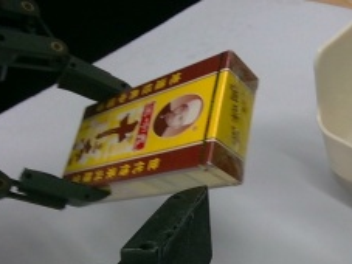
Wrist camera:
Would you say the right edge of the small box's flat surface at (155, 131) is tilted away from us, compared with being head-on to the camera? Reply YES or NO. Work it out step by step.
Normal (right, down, forward): (-0.71, -0.43, -0.55)
Result: NO
